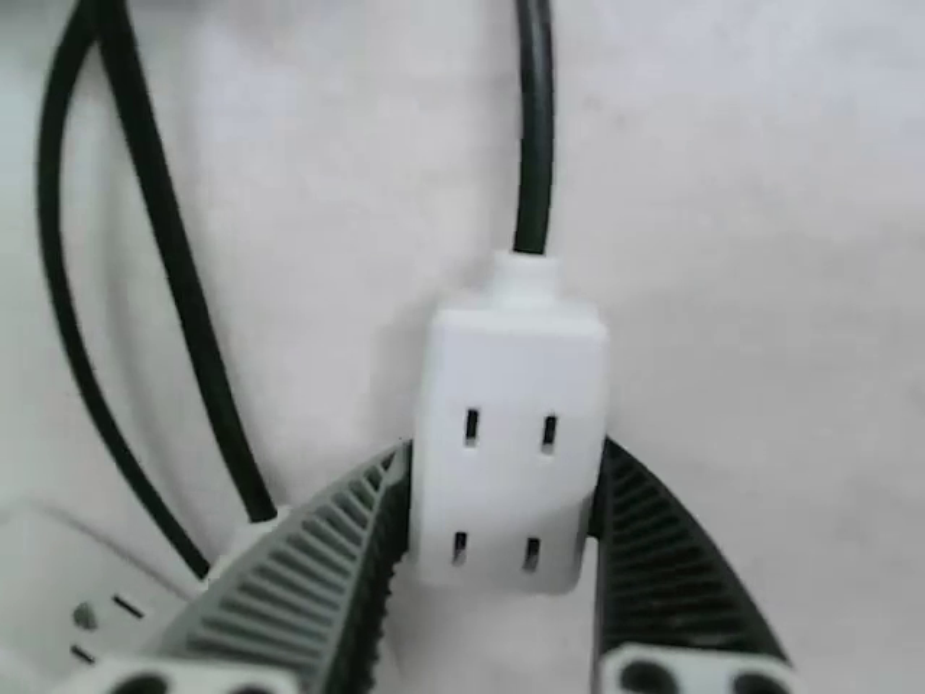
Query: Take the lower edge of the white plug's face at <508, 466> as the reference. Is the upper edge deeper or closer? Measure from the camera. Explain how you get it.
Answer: Normal (right, down, forward): [-0.06, 0.28, -0.96]
Result: closer
